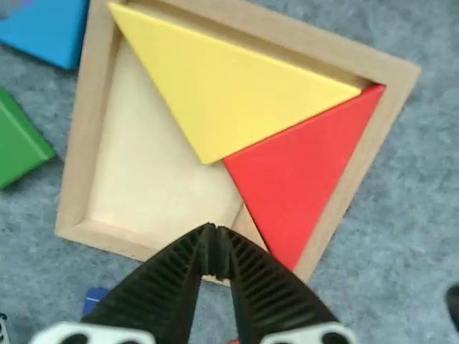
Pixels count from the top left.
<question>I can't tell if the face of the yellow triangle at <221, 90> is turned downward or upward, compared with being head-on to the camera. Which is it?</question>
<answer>downward</answer>
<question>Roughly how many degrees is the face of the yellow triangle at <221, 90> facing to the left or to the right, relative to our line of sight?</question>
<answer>3° to the left</answer>
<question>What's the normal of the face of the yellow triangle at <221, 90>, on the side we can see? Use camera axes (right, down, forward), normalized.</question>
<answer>[-0.03, 0.40, -0.92]</answer>
